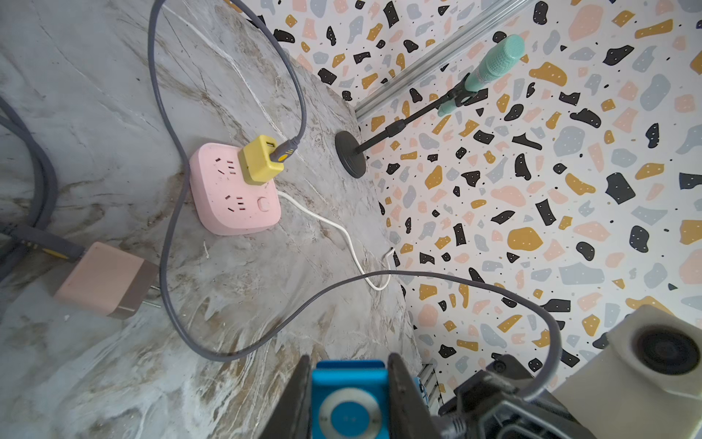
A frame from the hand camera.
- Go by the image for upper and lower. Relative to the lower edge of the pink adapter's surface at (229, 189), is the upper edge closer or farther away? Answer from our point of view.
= Farther away
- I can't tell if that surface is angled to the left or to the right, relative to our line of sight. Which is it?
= Right
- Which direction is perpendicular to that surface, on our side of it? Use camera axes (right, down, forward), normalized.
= x=0.81, y=-0.33, z=-0.49
